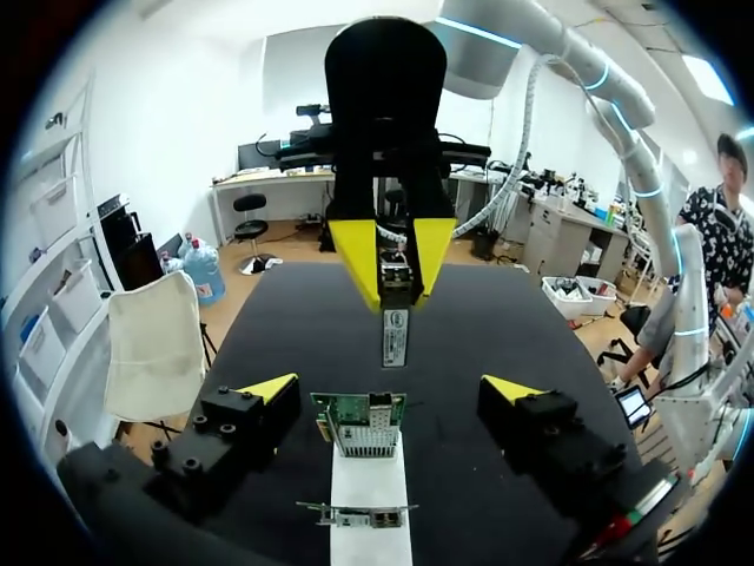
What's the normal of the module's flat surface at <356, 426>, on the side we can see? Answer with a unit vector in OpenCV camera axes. (-0.01, 0.48, -0.88)
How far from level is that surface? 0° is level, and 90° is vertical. 85°
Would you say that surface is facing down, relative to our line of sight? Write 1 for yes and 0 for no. 1
